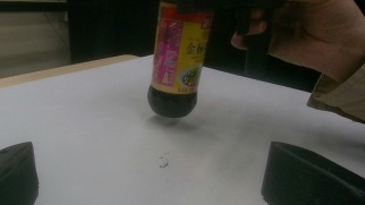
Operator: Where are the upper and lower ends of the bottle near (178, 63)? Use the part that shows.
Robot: (187, 1) and (171, 117)
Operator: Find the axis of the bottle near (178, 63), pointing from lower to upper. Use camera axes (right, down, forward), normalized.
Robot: (0.13, -0.93, -0.34)
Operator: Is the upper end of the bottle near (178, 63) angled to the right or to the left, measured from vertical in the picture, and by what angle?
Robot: right by 8 degrees
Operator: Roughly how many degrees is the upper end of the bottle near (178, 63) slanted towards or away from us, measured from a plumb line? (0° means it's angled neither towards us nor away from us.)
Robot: away by 2 degrees
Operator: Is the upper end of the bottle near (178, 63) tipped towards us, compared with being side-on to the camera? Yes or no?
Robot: yes
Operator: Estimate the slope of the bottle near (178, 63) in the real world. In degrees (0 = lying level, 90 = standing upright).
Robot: 86 degrees
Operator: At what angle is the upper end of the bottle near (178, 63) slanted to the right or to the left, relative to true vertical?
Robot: left by 3 degrees
